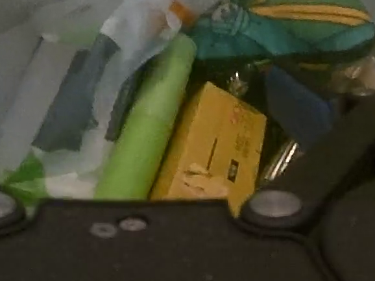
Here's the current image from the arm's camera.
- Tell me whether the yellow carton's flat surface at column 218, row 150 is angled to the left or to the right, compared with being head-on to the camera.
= right
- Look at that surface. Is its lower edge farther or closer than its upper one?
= closer
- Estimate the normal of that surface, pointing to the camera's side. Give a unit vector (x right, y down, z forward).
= [0.47, -0.48, -0.74]
